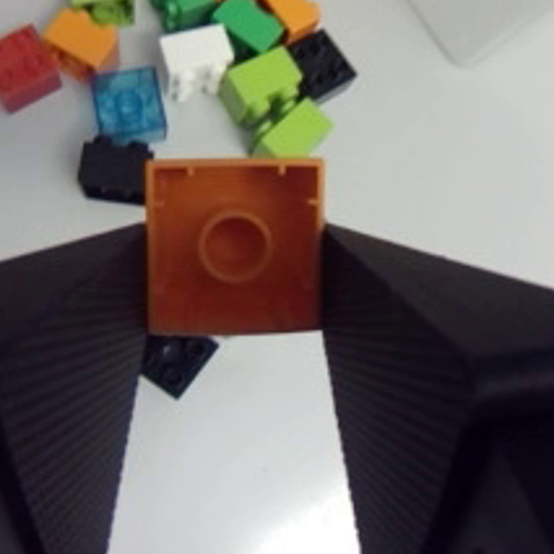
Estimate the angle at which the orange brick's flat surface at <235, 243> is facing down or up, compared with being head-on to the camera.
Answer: down by 9 deg
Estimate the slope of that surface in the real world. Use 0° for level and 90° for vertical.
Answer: 19 deg
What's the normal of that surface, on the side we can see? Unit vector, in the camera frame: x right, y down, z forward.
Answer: (0.07, 0.20, -0.98)
